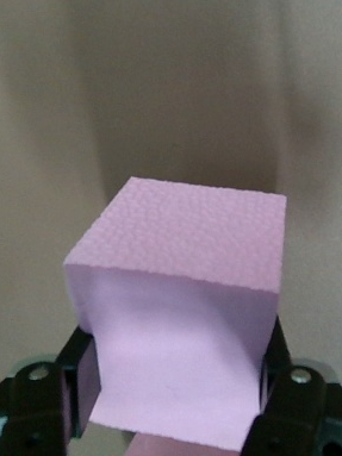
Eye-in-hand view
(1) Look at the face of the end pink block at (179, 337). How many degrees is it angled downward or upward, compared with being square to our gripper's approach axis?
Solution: Down by 18°.
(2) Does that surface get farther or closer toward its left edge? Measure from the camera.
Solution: Farther.
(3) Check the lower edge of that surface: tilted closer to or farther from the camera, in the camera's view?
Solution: Farther.
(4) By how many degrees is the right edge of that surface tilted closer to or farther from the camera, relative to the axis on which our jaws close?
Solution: Closer by 11°.
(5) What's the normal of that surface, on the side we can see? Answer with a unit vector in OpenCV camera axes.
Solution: [-0.26, 0.48, -0.83]
